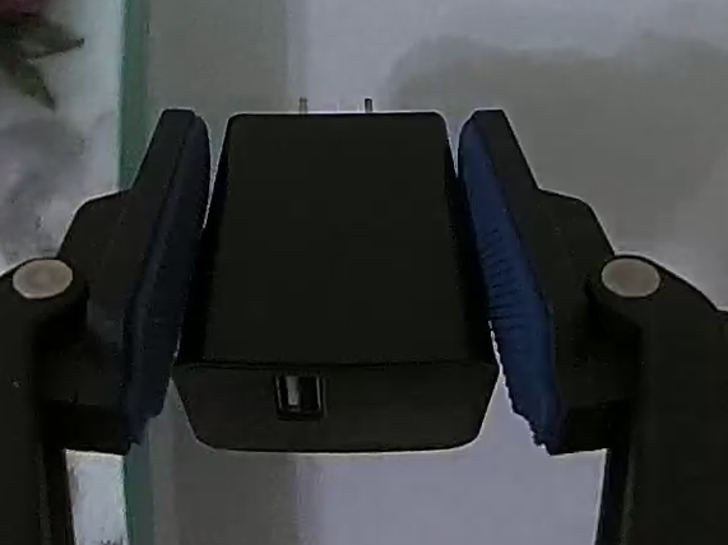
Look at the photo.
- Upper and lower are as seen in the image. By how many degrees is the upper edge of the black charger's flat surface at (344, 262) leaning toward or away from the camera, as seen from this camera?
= away by 39°
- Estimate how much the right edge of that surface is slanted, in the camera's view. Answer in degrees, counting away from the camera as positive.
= 0
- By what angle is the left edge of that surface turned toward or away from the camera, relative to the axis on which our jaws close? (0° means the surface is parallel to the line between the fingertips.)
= away by 1°
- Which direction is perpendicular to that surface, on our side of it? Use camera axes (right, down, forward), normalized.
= (0.02, -0.62, -0.78)
